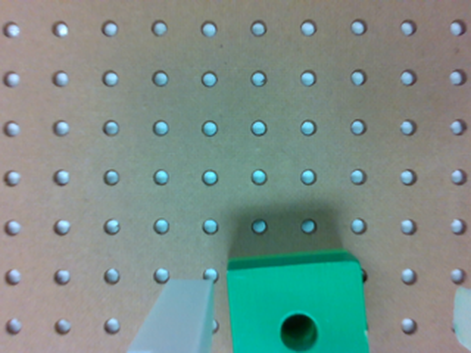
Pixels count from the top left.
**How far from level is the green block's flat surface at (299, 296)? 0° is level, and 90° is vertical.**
3 degrees.

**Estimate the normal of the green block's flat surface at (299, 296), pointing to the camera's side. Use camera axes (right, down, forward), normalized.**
[0.00, -0.04, -1.00]

